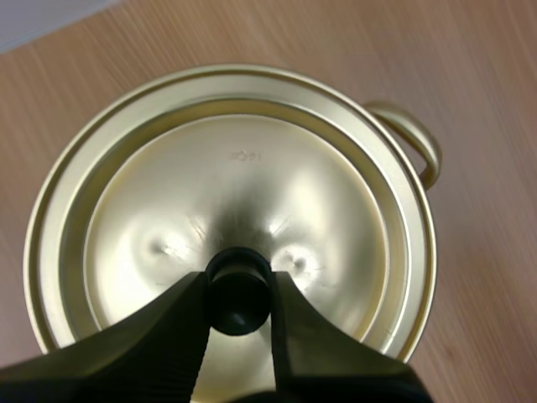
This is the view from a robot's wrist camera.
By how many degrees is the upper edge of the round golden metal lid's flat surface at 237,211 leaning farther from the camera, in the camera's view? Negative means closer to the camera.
-5

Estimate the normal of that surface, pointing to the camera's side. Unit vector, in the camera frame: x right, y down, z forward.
(0.03, 0.06, -1.00)

